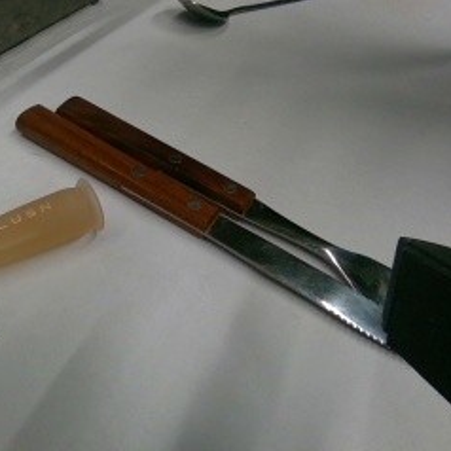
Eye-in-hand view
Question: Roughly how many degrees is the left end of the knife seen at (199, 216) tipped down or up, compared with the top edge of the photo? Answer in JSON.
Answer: {"direction": "up", "degrees": 31}

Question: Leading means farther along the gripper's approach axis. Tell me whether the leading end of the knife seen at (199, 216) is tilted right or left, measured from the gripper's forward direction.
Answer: left

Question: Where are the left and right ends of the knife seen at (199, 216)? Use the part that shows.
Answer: (21, 111) and (393, 331)

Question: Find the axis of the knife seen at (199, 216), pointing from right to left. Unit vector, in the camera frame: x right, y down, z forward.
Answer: x=-0.86, y=-0.51, z=0.07

